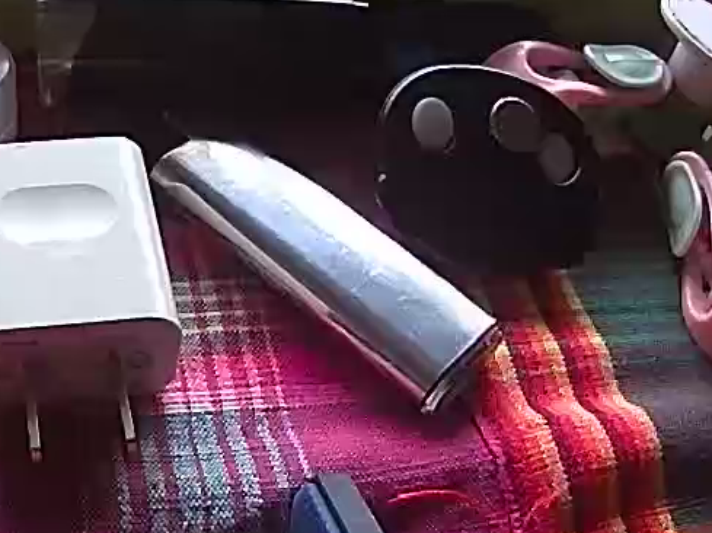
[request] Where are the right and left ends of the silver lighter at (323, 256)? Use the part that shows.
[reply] (473, 372) and (170, 144)
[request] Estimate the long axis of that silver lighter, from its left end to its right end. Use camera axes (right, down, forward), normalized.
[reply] [0.77, 0.57, -0.29]
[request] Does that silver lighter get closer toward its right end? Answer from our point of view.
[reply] Yes.
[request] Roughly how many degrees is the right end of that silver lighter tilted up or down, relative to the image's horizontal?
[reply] 37° down.
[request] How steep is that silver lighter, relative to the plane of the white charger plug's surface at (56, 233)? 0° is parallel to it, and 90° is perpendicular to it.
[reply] 2°.
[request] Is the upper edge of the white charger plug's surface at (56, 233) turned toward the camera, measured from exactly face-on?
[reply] No.
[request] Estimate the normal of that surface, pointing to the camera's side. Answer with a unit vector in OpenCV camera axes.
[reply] [0.23, -0.64, -0.73]
